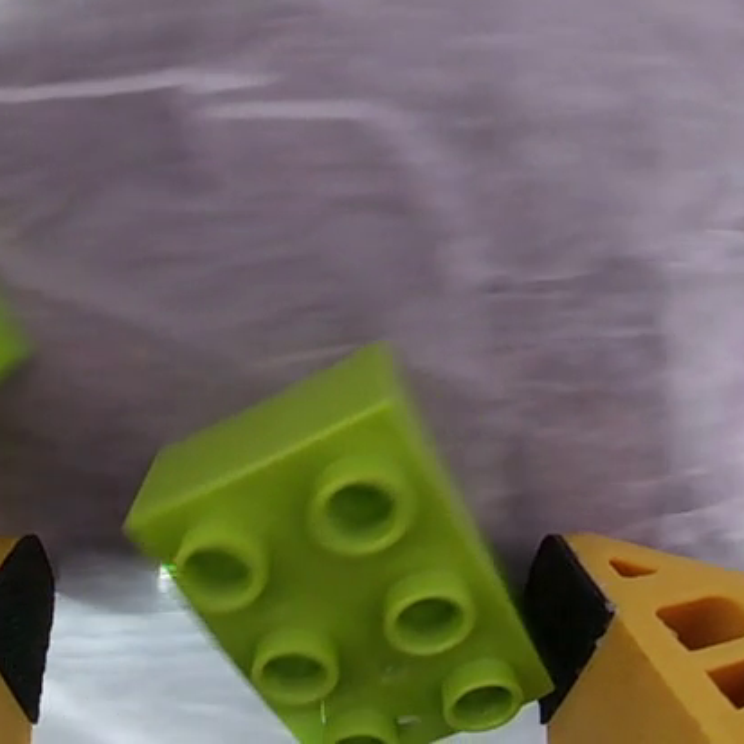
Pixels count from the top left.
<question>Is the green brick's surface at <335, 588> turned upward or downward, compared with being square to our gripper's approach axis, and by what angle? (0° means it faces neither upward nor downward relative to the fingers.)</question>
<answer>23 degrees up</answer>
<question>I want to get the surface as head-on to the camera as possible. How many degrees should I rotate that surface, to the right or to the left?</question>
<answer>turn it 2 degrees left</answer>
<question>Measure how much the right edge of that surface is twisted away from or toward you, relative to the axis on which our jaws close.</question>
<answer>2 degrees toward</answer>
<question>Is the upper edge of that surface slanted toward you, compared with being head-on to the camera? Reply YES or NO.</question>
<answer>YES</answer>
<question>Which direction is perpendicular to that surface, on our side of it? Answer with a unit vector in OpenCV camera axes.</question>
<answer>(0.08, 0.30, -0.95)</answer>
